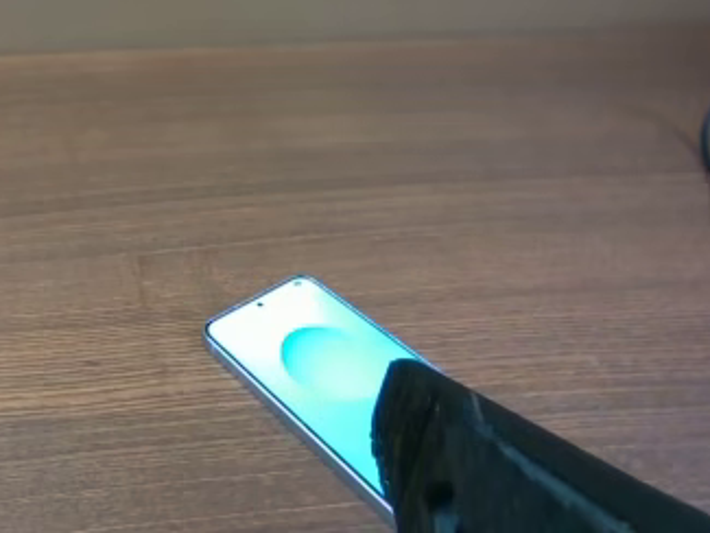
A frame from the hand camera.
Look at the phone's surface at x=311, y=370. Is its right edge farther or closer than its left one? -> Farther.
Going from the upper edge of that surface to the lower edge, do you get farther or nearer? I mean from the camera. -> Nearer.
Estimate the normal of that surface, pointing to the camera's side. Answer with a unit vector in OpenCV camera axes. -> [0.20, -0.73, -0.65]
